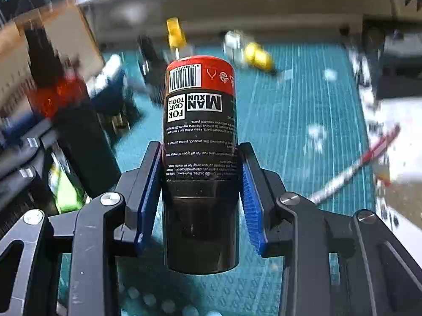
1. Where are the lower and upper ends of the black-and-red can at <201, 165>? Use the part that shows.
<205, 274> and <197, 55>
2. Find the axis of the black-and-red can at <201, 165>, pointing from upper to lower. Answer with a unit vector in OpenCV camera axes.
[0.04, 1.00, -0.06]
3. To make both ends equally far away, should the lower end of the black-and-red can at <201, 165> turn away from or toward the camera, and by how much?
turn it 2° away from the camera
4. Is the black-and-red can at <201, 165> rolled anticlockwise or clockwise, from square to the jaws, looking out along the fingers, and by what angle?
3° anticlockwise
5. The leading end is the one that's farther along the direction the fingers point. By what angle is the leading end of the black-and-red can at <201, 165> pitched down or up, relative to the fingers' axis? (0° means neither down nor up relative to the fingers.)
56° up
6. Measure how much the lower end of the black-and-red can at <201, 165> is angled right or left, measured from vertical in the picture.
2° right
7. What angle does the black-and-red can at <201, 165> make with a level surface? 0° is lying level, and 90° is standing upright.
35°
